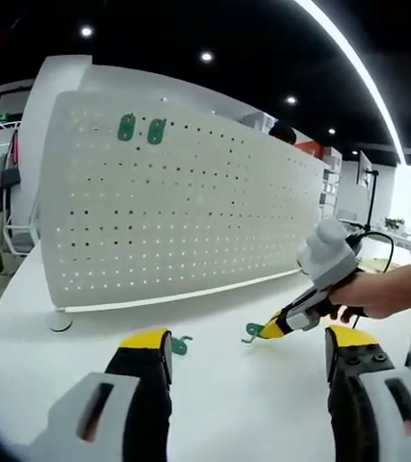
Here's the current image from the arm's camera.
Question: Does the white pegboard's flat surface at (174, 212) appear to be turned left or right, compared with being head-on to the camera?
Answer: right

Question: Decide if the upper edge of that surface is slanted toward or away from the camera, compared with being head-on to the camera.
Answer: toward the camera

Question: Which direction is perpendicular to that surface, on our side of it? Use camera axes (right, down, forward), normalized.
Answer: [0.47, 0.25, -0.84]

